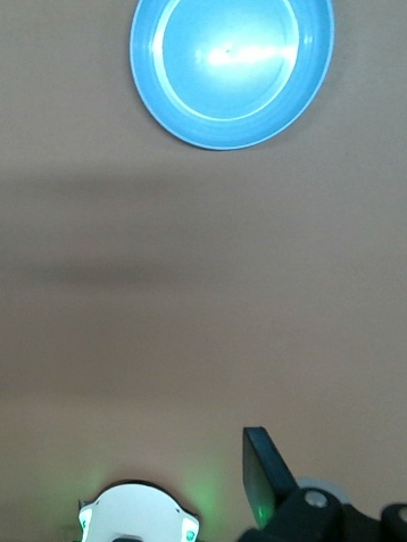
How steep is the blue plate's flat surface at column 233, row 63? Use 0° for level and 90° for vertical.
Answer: 1 deg.
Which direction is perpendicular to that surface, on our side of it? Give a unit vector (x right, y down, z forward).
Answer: (-0.02, 0.32, -0.95)
